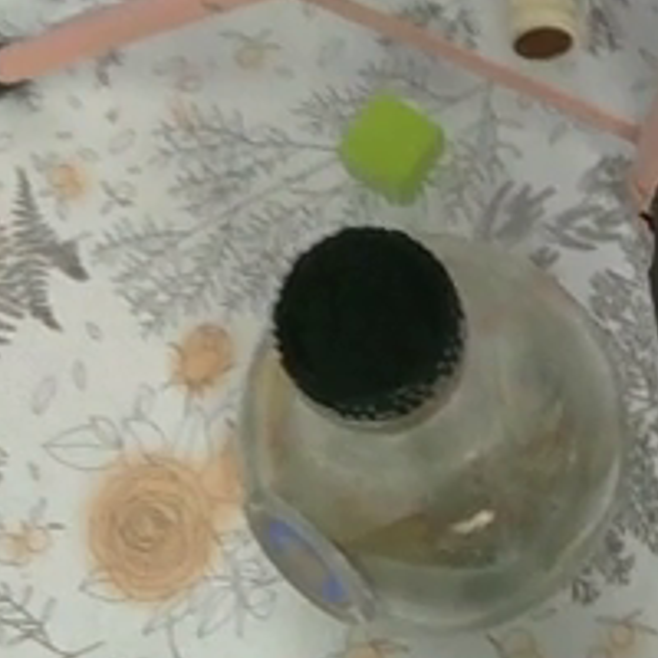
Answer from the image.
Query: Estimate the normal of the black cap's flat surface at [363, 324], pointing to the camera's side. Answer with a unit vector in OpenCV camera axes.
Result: (-0.09, -0.17, -0.98)
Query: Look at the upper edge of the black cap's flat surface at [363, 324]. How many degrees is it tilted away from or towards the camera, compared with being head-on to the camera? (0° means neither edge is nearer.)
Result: away by 10°
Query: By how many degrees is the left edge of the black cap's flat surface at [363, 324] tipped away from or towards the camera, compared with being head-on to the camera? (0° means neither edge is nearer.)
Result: away by 4°
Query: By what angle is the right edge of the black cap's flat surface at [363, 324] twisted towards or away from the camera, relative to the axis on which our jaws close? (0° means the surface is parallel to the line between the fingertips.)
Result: towards by 5°
